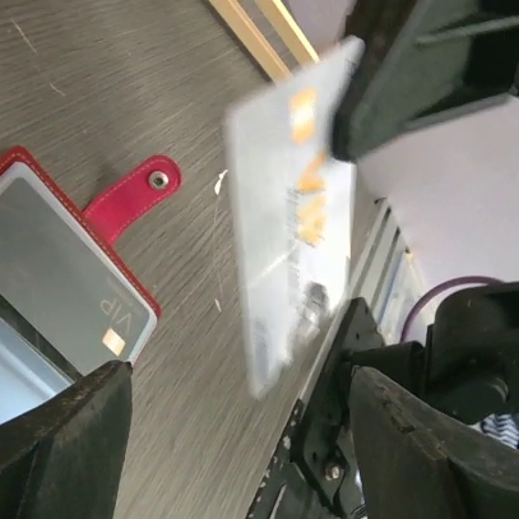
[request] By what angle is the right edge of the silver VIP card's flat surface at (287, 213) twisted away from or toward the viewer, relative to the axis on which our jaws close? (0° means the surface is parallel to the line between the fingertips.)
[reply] Away from the viewer by 52 deg
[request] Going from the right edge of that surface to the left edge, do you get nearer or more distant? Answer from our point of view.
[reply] Nearer
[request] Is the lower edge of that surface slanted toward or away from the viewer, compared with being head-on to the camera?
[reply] Away from the viewer
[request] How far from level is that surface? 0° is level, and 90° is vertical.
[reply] 34 deg
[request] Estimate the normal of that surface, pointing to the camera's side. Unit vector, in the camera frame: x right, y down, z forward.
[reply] [0.80, 0.31, -0.51]
